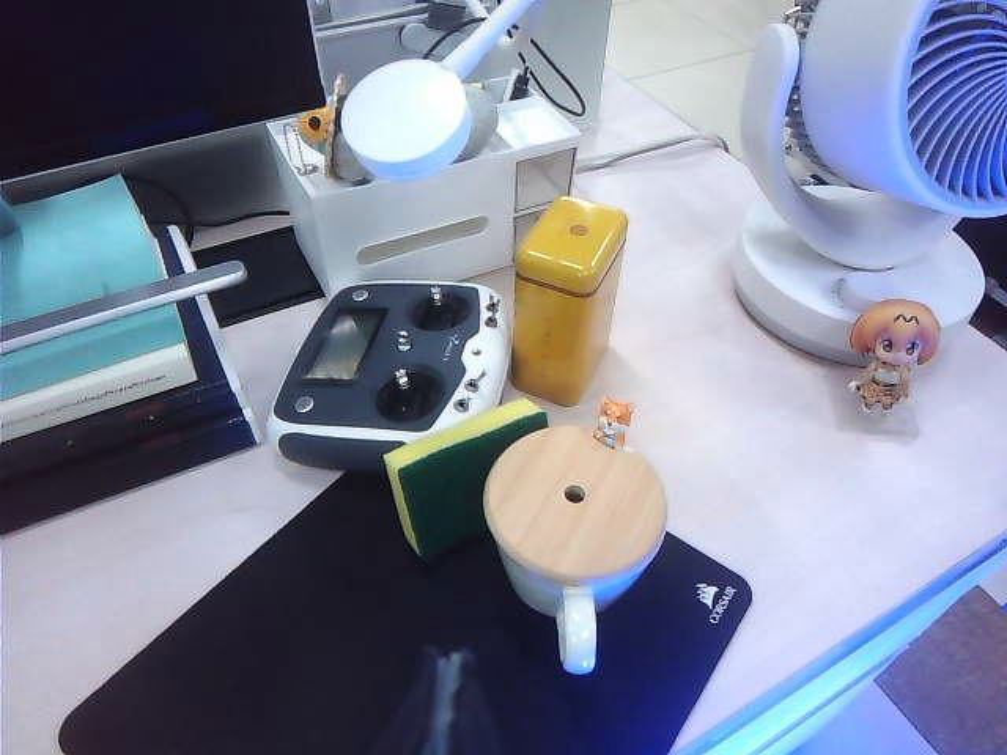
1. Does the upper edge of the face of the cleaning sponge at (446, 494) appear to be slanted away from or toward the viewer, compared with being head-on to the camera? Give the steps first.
Normal (right, down, forward): [0.45, 0.38, -0.81]
Result: Toward
